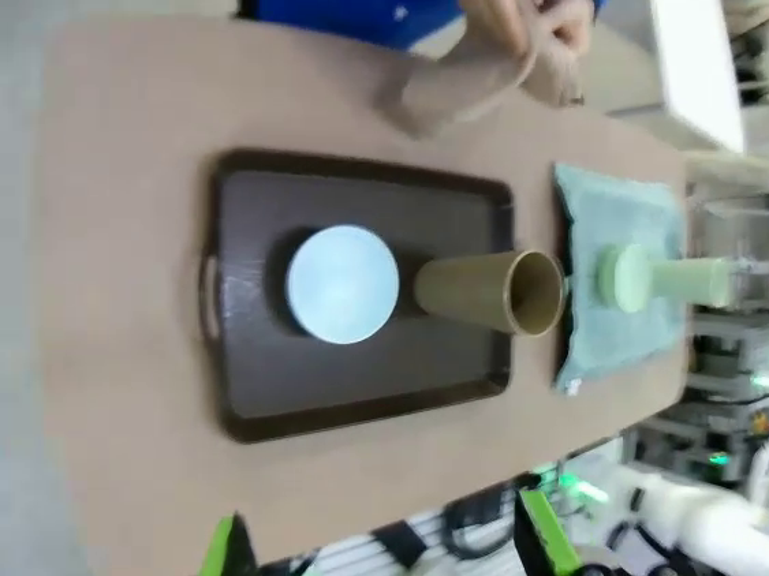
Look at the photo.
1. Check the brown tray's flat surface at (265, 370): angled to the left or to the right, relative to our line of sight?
To the right
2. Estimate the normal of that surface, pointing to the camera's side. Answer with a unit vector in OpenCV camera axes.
[0.52, 0.04, -0.85]
